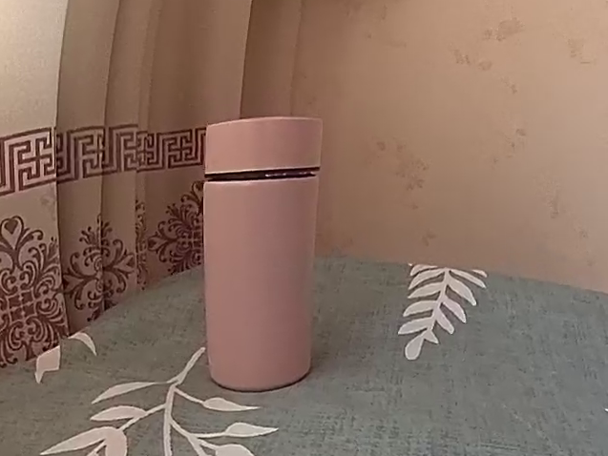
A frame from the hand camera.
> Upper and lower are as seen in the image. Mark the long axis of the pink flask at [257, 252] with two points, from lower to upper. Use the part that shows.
[259, 390] and [262, 117]
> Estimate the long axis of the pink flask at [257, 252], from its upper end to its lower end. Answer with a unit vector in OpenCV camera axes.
(-0.01, 0.98, 0.17)
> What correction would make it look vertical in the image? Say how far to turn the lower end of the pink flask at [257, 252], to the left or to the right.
turn it right by 1°
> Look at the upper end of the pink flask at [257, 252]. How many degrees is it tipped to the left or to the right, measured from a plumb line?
0°
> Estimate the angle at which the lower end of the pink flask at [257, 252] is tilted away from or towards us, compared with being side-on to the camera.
away by 13°
